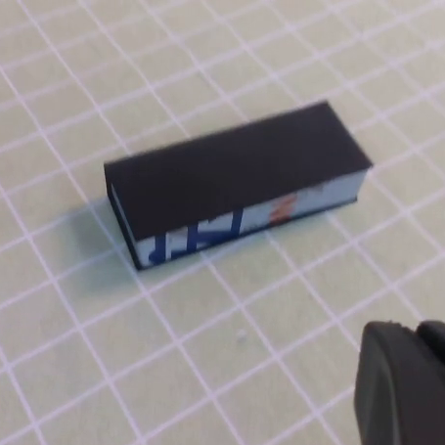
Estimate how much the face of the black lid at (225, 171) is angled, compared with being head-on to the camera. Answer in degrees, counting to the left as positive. -7
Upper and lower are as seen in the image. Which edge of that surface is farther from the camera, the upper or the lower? the upper edge
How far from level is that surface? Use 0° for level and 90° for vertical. 1 deg
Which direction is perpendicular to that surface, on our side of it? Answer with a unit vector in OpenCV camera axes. (0.10, -0.54, -0.84)
